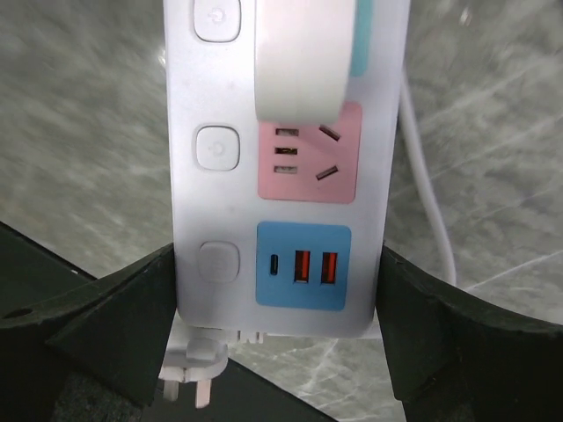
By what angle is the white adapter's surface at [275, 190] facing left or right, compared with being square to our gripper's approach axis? Left by 5 degrees.
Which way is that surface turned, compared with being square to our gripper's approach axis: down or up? Up.
